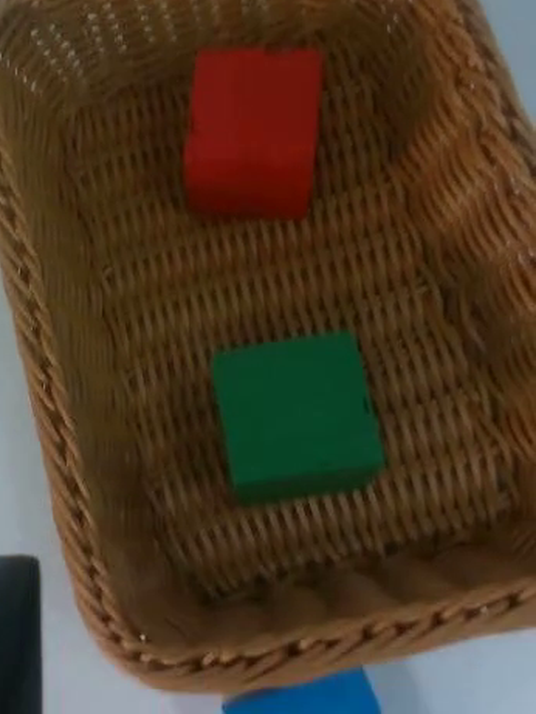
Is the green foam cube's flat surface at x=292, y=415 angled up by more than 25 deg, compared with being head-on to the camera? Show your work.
Normal (right, down, forward): (0.00, -0.32, -0.95)
Result: Nope.
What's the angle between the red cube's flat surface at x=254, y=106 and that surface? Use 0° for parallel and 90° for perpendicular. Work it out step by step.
Normal (right, down, forward): (0.01, -0.29, -0.96)
Other normal: (0.00, -0.32, -0.95)
Result: 2 deg.
